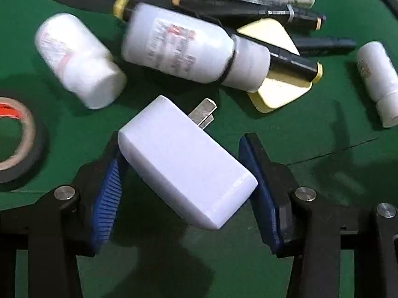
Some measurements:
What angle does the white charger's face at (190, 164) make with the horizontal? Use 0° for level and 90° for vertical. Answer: 10°.
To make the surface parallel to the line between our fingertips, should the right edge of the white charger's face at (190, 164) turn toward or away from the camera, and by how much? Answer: Turn it toward the camera by 1°.
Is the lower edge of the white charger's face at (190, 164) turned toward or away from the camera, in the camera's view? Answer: Toward.
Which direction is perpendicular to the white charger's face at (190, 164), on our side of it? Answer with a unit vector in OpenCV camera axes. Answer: x=0.08, y=-0.30, z=-0.95
